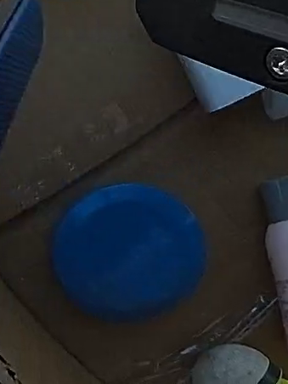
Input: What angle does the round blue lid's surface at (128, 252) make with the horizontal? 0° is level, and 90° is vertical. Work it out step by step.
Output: Normal (right, down, forward): (0.25, 0.06, -0.97)
Up: (0.27, 0.06, -0.96)
Result: 1°
